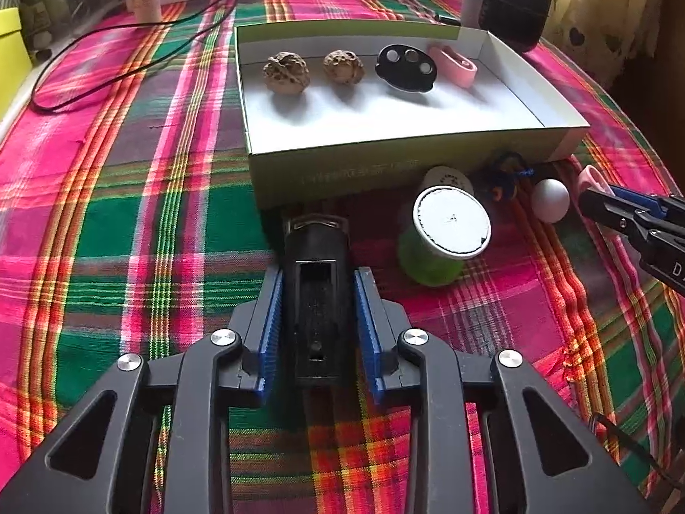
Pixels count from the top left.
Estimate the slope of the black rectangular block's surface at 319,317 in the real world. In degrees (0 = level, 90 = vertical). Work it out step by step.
Normal (right, down, forward): x=0.04, y=-0.32, z=-0.95
Up: x=0.12, y=-0.45, z=-0.89
Result: 9 degrees

